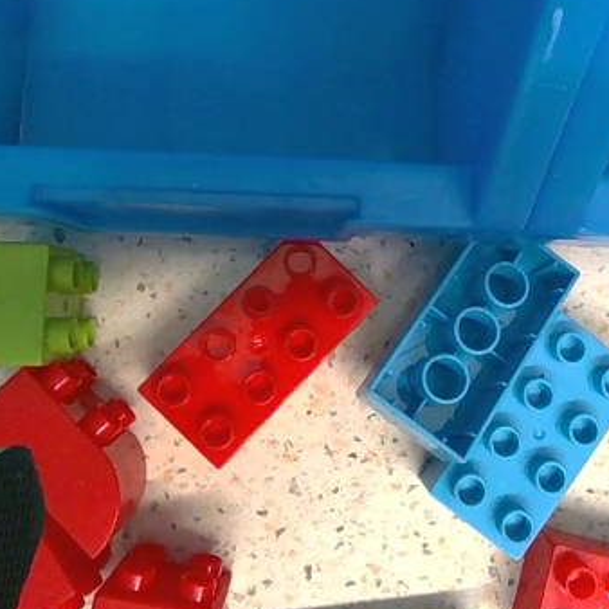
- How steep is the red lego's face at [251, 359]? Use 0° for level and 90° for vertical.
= 2 degrees
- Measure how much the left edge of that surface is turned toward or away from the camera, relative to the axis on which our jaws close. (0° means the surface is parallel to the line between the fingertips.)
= 5 degrees toward
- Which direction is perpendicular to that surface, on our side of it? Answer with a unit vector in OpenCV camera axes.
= [-0.01, -0.03, -1.00]
